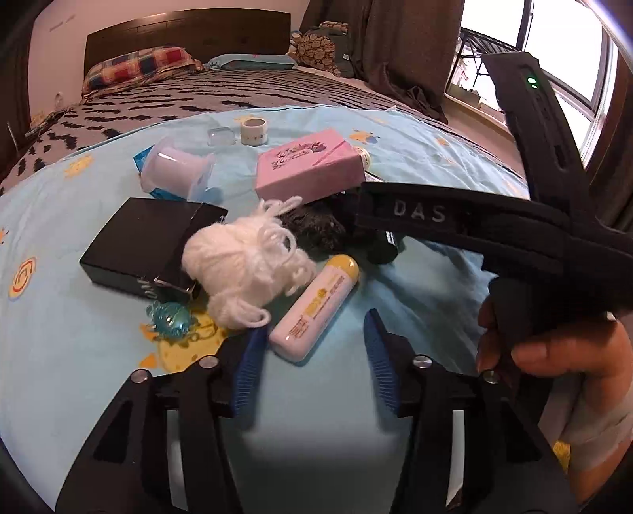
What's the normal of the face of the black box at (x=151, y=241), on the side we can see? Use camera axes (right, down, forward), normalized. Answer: (0.16, -0.67, -0.72)
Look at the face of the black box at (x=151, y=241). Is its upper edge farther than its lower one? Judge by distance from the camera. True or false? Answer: true
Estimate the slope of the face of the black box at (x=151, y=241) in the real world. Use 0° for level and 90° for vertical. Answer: 1 degree
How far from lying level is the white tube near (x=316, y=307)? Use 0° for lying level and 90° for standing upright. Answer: 3 degrees
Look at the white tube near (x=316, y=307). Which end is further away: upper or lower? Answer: upper
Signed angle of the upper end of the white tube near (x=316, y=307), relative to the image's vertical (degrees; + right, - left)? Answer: 36
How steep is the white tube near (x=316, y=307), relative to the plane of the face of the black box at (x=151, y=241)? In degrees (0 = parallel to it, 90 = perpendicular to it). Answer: 4 degrees
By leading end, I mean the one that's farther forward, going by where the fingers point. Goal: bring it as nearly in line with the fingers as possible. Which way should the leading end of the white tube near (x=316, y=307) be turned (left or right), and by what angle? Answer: turn it 36 degrees left
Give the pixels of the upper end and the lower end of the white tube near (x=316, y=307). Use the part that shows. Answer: (x=352, y=258) and (x=280, y=356)
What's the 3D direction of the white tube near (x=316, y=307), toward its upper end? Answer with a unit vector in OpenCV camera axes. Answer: (0.52, -0.61, 0.59)
